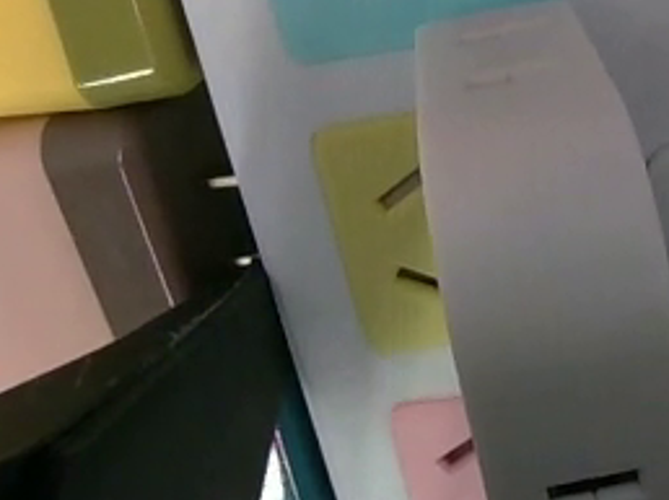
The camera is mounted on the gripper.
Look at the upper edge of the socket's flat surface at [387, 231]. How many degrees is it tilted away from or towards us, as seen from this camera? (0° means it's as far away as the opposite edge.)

towards by 25°

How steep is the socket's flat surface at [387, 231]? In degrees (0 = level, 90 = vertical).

3°

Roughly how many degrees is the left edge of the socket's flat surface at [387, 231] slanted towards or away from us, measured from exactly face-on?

away by 12°

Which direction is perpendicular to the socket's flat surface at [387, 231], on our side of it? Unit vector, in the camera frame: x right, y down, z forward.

(-0.24, 0.43, -0.87)

